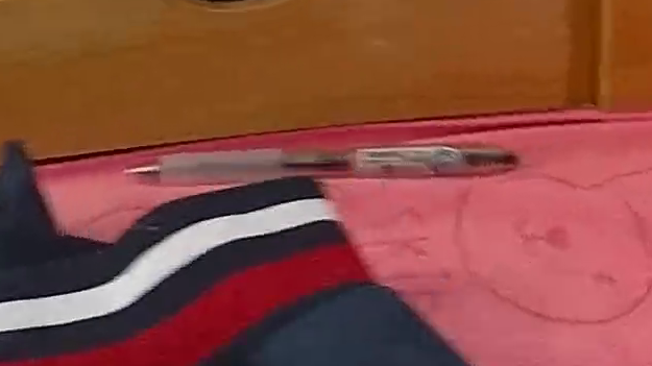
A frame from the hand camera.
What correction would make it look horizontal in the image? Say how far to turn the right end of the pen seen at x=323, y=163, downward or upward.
turn it 2 degrees down
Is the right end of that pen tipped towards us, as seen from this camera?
yes
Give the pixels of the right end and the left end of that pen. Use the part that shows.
x=517, y=159 and x=127, y=170
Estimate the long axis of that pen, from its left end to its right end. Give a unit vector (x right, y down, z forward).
[0.99, -0.03, -0.14]
